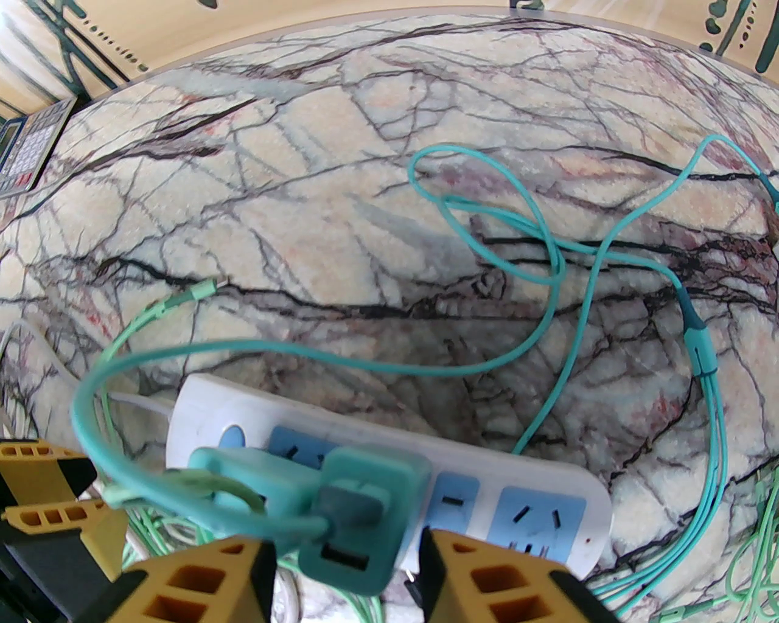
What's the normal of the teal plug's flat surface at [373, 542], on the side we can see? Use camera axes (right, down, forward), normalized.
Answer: [-0.12, -0.26, -0.96]
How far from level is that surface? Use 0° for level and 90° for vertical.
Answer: 3°
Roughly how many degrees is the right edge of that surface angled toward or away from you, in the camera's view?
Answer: toward by 9°
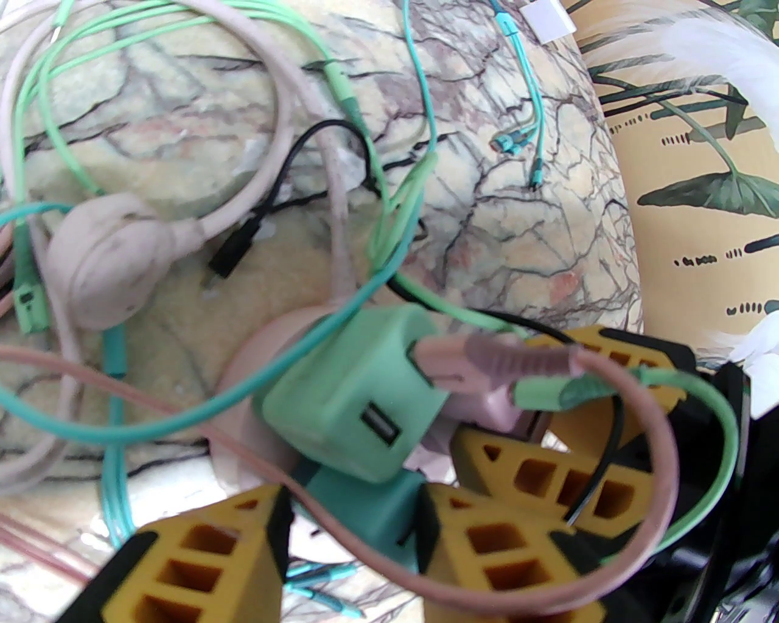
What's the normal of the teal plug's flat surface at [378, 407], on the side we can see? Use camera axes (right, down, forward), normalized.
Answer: [0.60, -0.07, -0.79]
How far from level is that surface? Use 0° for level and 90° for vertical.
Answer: 4°
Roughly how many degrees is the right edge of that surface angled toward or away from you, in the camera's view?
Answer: away by 36°
